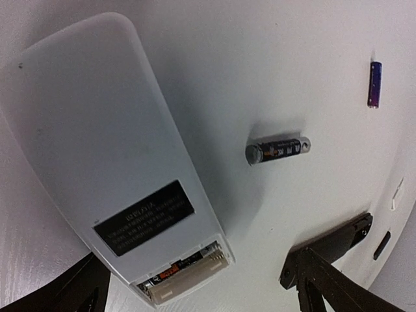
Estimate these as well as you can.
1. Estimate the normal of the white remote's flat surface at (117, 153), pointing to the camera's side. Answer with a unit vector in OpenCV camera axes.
x=0.45, y=0.26, z=-0.85
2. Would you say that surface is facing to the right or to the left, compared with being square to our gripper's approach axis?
Right.
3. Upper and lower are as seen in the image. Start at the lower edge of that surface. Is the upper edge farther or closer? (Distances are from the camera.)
Closer.
